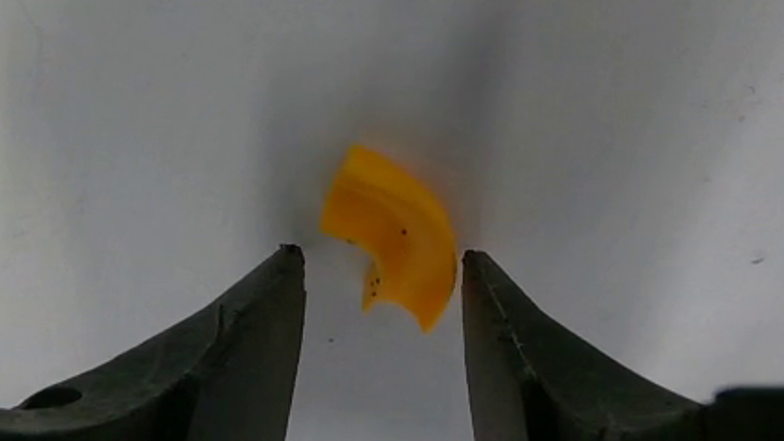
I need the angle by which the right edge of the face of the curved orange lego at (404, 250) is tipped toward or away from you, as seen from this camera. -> 7° away
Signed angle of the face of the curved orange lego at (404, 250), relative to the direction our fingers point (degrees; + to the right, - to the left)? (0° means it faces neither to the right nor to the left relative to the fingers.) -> 7
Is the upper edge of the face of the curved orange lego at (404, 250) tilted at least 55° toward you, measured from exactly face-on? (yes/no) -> no
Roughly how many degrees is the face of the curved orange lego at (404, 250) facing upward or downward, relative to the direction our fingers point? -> 20° up
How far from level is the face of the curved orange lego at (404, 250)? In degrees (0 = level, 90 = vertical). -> 7°
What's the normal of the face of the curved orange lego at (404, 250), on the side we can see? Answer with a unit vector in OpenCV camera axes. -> x=0.08, y=0.55, z=-0.83
